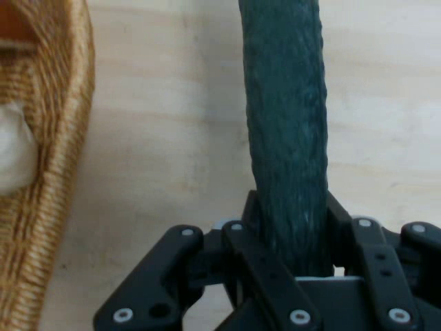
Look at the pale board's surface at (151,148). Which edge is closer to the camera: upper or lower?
the lower edge

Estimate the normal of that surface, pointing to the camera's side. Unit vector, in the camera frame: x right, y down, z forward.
[0.07, -0.24, -0.97]

